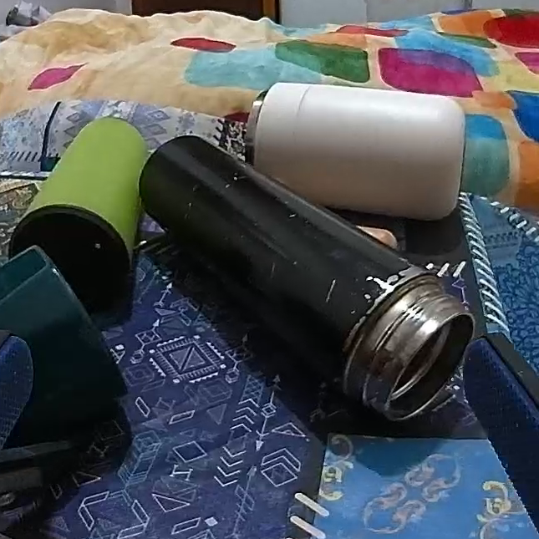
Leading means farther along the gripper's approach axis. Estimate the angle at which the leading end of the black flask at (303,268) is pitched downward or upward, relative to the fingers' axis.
13 degrees up
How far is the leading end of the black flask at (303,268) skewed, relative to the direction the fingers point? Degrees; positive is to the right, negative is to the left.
-34
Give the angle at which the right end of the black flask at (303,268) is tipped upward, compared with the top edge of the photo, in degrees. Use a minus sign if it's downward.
-37
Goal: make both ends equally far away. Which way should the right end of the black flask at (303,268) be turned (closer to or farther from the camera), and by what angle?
Turn it 44 degrees farther from the camera
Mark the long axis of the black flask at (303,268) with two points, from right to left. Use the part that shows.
(452,381) and (154,152)
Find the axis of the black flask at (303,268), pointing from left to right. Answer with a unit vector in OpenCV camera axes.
x=0.58, y=0.49, z=-0.65
